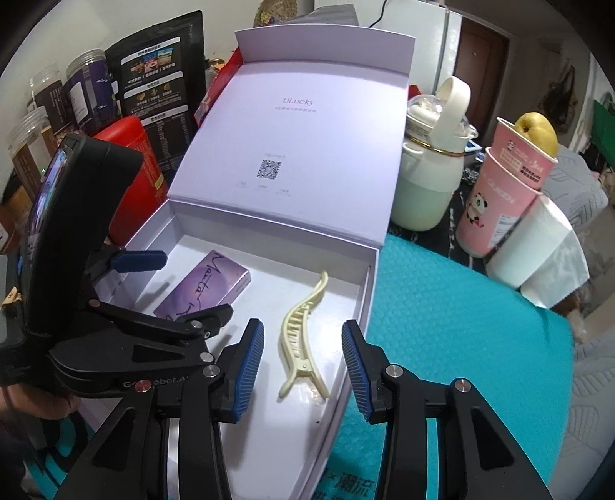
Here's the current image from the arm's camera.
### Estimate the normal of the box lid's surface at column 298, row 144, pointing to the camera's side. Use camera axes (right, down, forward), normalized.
(-0.14, -0.18, -0.97)

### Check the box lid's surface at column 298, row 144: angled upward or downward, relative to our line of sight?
Upward

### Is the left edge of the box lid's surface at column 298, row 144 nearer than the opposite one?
No

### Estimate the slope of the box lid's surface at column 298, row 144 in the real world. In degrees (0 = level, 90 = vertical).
29°

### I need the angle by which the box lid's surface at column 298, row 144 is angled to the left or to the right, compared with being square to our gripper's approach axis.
To the left by 10°

